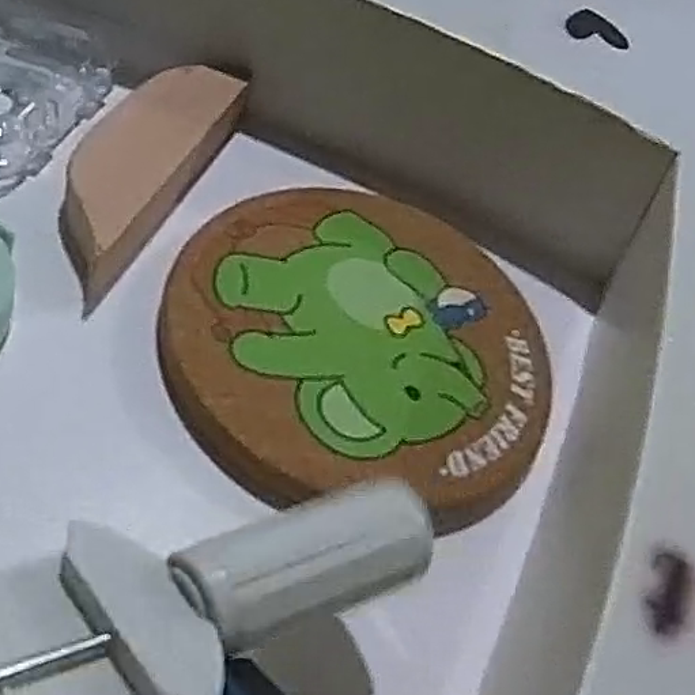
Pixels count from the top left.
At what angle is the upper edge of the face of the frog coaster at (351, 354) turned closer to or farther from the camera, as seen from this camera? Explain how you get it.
Normal (right, down, forward): [0.26, -0.62, -0.74]
Result: Farther from the camera by 40 degrees
